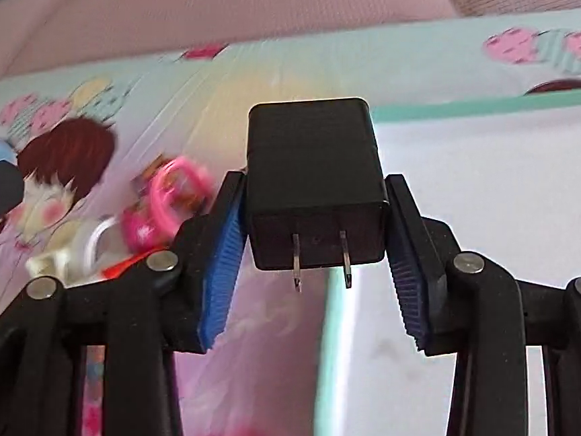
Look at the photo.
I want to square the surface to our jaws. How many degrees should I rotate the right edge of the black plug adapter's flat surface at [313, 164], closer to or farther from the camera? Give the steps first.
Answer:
Normal (right, down, forward): x=-0.09, y=-0.59, z=-0.80
Line between the fingertips: x=1.00, y=0.01, z=-0.04
Result: turn it farther from the camera by 4°
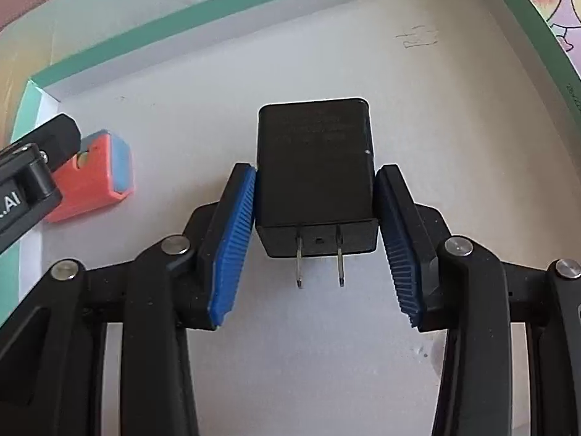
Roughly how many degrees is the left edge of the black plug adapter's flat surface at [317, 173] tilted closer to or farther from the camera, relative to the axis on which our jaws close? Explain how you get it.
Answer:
Normal (right, down, forward): x=-0.17, y=-0.28, z=-0.94
Line between the fingertips: x=1.00, y=0.01, z=-0.05
Result: farther by 7°
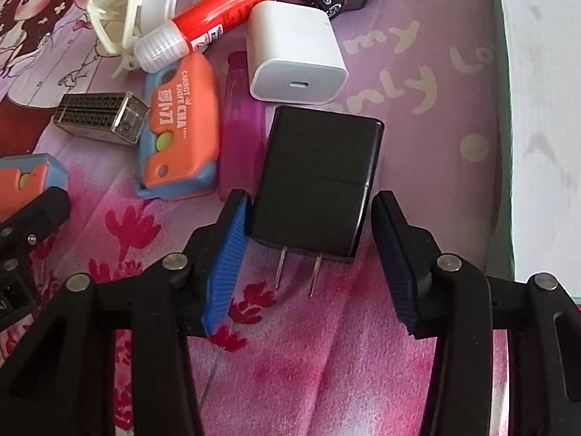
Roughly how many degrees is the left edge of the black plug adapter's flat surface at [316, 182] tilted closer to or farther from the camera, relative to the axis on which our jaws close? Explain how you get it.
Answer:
Normal (right, down, forward): x=-0.16, y=-0.13, z=-0.98
Line between the fingertips: x=1.00, y=0.01, z=-0.05
Result: farther by 6°
